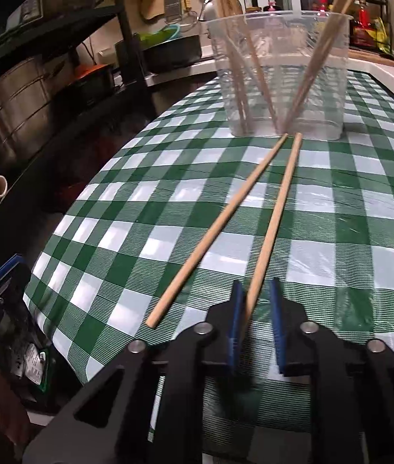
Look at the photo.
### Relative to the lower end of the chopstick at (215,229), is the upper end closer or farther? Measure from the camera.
Farther.

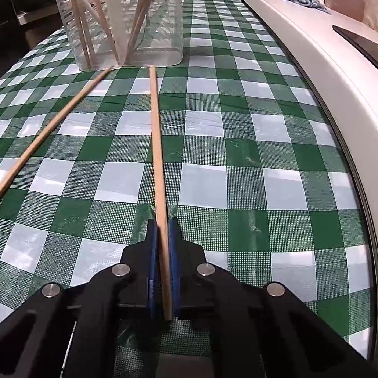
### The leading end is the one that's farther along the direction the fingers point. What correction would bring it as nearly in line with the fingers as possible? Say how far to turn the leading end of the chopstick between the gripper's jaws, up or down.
Turn it down by 37°.

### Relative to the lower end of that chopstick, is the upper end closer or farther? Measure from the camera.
Farther.

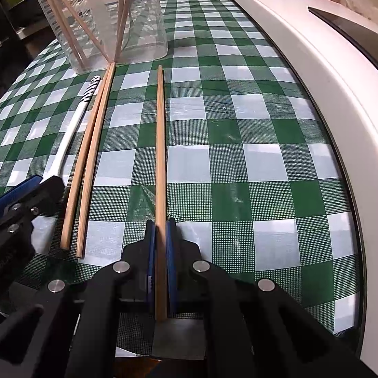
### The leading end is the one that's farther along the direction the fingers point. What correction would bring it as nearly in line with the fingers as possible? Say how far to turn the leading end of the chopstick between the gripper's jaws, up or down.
Turn it down by 43°.

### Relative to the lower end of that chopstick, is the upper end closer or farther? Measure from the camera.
Farther.

